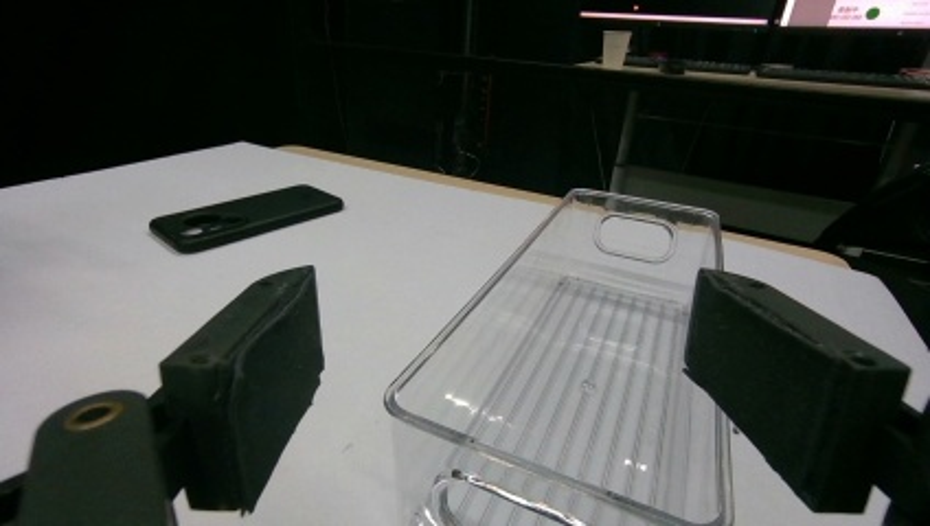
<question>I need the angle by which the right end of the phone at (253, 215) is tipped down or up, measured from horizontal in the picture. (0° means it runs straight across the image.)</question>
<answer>15 degrees up.</answer>
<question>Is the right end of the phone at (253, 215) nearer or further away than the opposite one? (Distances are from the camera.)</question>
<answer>Further away.</answer>
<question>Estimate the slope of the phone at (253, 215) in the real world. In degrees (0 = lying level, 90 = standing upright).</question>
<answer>1 degree.</answer>
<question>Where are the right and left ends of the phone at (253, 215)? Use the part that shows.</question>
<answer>(339, 192) and (155, 243)</answer>
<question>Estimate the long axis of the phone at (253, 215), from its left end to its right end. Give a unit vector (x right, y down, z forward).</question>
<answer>[0.64, -0.33, 0.70]</answer>
